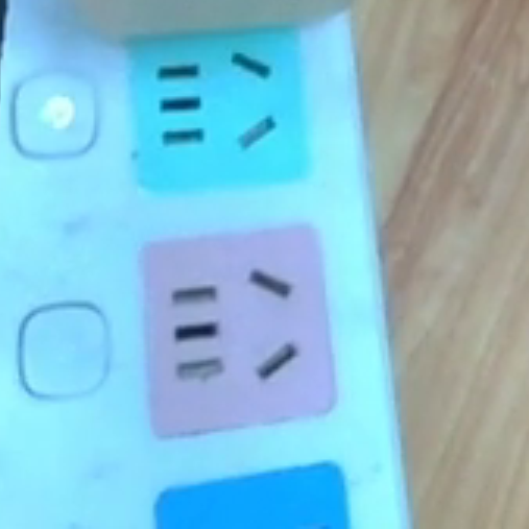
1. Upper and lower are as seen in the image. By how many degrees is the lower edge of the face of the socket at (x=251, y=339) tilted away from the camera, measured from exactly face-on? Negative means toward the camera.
-2
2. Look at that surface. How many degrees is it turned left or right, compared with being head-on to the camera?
right by 7°
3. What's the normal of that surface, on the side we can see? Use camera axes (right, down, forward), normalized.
x=0.13, y=-0.09, z=-0.99
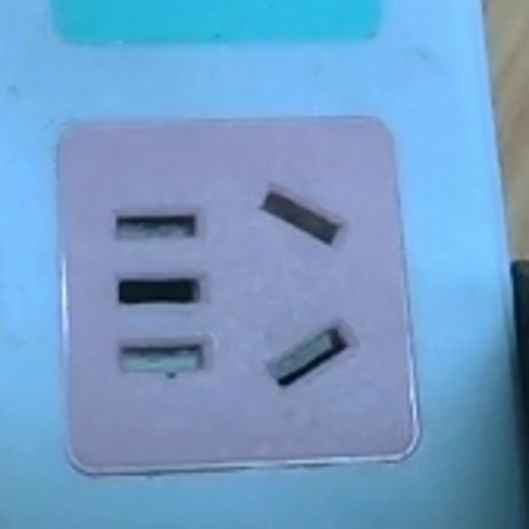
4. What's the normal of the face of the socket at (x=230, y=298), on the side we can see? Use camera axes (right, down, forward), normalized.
x=0.17, y=-0.17, z=-0.97
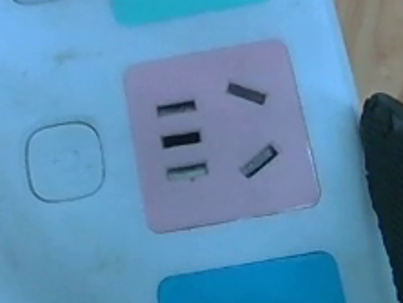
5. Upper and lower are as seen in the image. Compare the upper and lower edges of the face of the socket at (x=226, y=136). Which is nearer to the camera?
the lower edge
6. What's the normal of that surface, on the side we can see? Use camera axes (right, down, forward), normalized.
x=-0.01, y=-0.14, z=-0.99
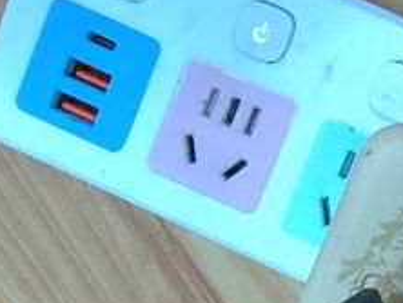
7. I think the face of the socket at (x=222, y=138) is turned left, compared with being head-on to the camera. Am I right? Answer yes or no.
yes
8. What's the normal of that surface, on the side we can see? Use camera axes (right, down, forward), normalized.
x=-0.48, y=-0.03, z=-0.88
